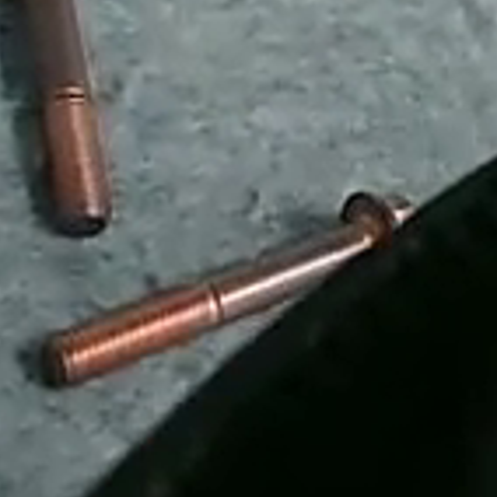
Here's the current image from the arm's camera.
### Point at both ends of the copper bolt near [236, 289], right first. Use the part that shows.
[413, 209] and [43, 376]

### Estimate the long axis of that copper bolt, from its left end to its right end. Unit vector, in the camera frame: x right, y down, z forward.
[0.80, -0.33, 0.50]

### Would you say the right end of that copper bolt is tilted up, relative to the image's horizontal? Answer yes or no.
yes

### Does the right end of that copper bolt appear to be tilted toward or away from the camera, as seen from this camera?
away

